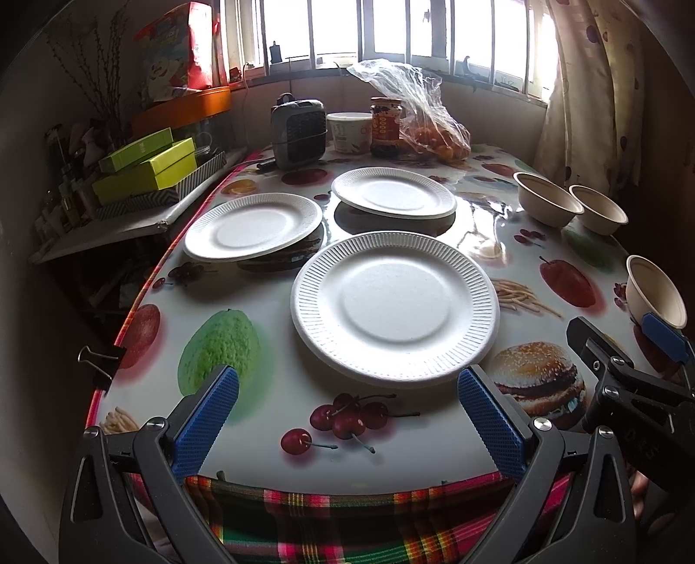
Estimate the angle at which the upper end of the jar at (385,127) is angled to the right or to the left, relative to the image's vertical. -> 3° to the right
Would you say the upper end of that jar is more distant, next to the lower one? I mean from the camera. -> nope
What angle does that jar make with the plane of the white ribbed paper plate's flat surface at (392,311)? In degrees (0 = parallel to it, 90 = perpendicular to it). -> 88°
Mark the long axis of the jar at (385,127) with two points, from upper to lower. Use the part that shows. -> (386,97) and (383,158)
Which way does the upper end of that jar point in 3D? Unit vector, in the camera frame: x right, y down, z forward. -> x=0.00, y=-0.73, z=-0.68
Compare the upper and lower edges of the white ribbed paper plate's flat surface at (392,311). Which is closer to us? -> the lower edge
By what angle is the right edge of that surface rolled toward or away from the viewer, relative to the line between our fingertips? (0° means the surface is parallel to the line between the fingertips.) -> 3° toward the viewer
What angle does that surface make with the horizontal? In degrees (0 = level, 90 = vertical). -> 0°
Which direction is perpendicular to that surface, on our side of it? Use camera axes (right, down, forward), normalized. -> x=-0.04, y=-0.73, z=-0.68
